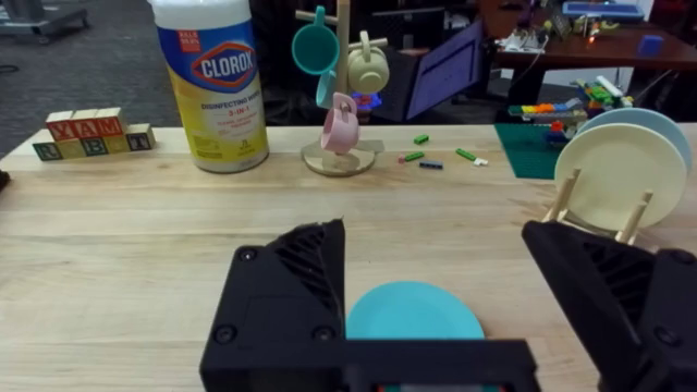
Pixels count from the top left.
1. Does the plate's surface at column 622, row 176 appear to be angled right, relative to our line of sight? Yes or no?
No.
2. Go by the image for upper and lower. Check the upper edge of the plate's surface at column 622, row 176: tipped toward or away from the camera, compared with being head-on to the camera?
Toward.
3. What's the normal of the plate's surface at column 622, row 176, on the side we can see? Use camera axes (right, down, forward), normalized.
(-0.67, 0.31, -0.68)
